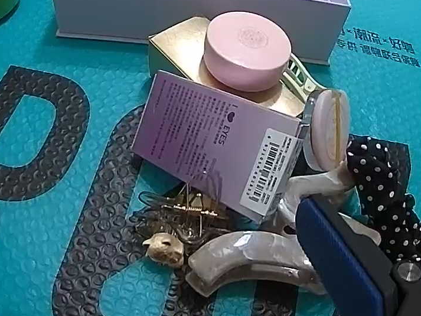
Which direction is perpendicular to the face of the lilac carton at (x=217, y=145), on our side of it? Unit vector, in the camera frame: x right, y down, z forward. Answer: [-0.51, -0.04, -0.86]
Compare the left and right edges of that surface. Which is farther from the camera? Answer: the left edge
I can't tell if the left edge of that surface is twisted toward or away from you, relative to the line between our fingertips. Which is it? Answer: away from me
